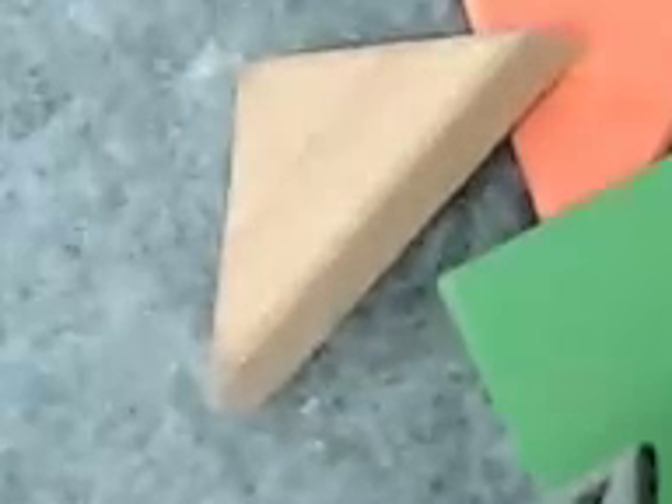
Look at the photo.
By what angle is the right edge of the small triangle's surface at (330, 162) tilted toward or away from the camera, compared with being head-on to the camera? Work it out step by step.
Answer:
Normal (right, down, forward): [-0.57, -0.29, -0.77]
Result: 37° toward
